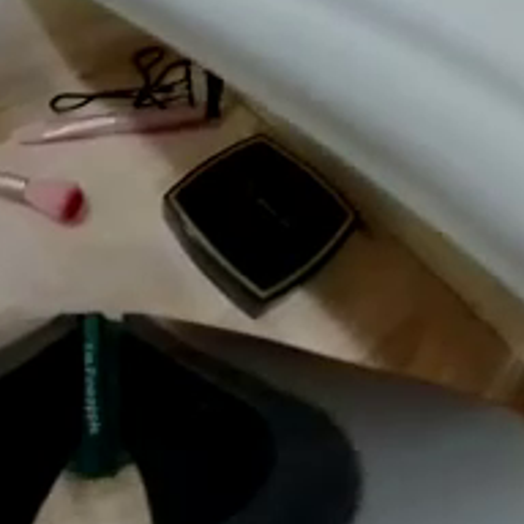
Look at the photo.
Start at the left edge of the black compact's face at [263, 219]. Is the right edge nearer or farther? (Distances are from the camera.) Farther.
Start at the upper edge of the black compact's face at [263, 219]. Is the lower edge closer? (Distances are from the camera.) Yes.
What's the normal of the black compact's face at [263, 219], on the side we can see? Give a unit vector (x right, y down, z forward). (0.25, -0.35, -0.90)
